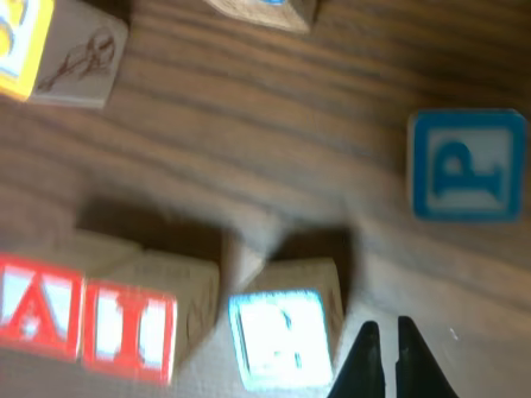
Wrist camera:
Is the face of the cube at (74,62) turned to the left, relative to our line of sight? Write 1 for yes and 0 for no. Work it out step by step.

Normal (right, down, forward): x=0.88, y=0.43, z=-0.21
Result: 0

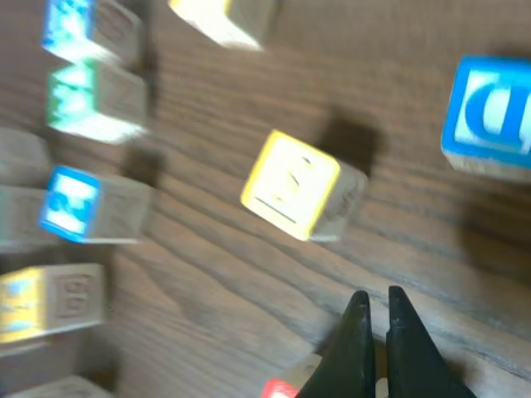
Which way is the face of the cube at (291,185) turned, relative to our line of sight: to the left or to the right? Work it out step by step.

Normal (right, down, forward): x=-0.58, y=-0.11, z=-0.81
Result: Left.

